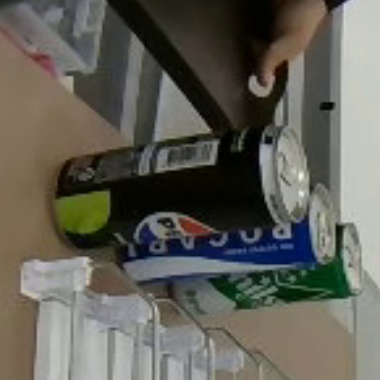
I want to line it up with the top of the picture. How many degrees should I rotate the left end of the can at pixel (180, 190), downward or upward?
Turn it 8 deg up.
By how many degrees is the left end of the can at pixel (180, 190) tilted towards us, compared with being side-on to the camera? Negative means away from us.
-23
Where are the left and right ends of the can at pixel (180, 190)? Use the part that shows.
(54, 210) and (307, 175)
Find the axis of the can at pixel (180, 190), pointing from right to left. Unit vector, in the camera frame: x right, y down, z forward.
[-0.92, 0.11, 0.37]
